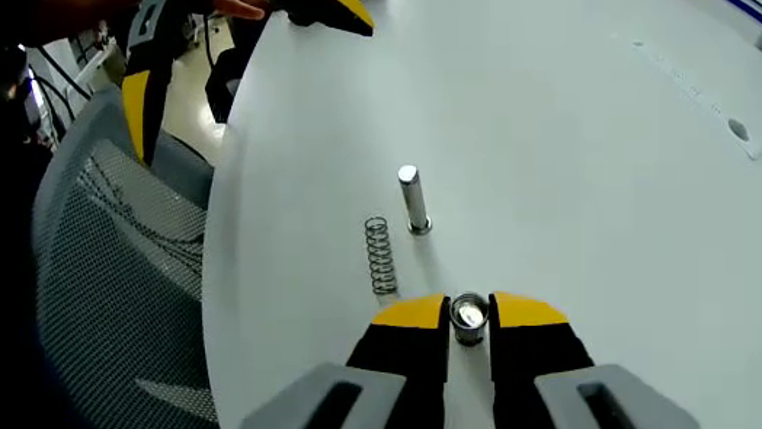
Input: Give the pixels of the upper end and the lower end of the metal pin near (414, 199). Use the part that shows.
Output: (406, 165) and (422, 234)
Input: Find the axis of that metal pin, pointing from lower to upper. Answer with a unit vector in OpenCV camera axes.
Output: (-0.21, -0.52, -0.83)
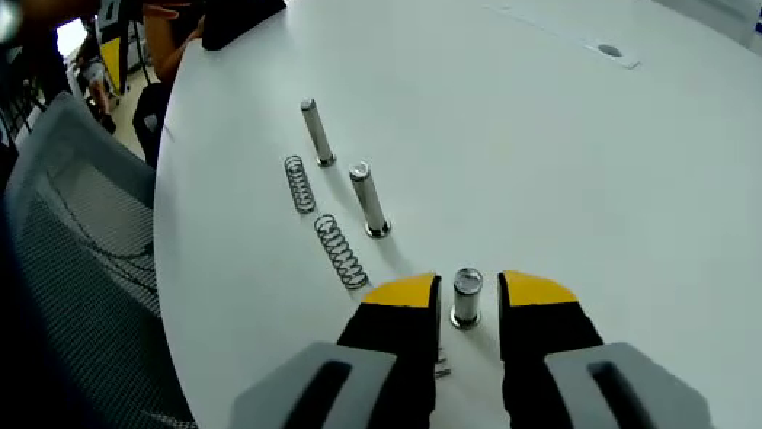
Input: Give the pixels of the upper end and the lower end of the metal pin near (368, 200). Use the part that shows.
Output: (356, 163) and (382, 237)
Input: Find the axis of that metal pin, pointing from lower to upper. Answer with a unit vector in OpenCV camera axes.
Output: (-0.17, -0.55, -0.82)
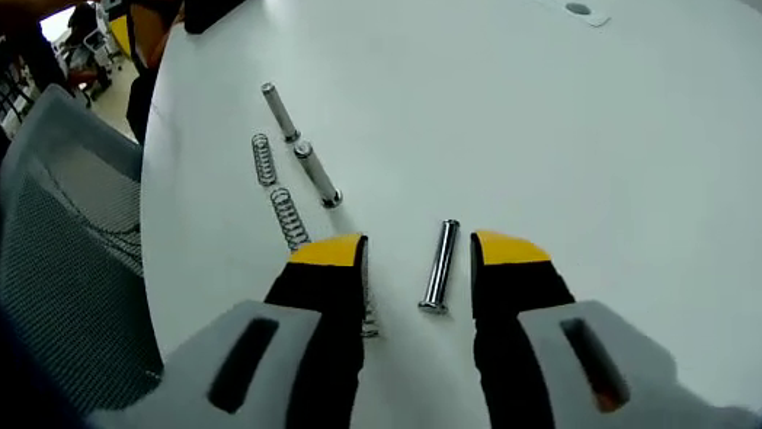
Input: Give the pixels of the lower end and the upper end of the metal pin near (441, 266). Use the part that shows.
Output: (430, 312) and (451, 219)
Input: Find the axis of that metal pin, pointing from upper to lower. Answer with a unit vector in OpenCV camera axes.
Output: (-0.30, 0.86, -0.41)
